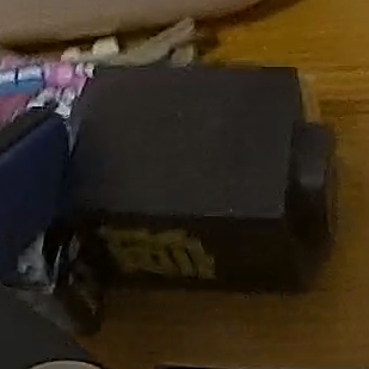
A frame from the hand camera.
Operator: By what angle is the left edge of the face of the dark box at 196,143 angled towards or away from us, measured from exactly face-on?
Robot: away from us by 13 deg
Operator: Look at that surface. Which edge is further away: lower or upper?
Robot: the upper edge
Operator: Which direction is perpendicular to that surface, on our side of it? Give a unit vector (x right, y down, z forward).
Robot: (-0.20, -0.47, -0.86)
